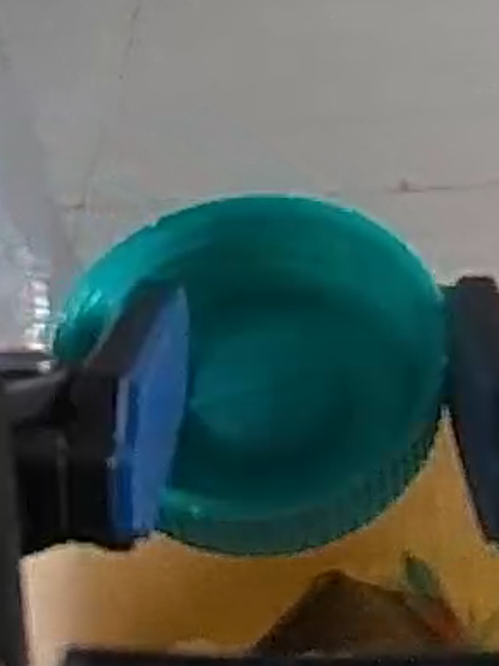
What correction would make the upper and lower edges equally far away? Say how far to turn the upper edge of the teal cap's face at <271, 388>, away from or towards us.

turn it 6° towards us

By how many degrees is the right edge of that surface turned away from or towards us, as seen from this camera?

18° towards us

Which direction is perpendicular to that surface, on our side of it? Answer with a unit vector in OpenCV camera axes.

x=-0.31, y=-0.14, z=-0.94

